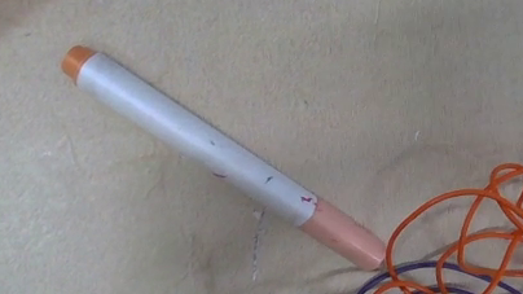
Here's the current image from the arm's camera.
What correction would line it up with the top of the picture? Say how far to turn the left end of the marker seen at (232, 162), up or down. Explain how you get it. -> Ends: left (67, 53); right (383, 261)
Result: Turn it 33 degrees down
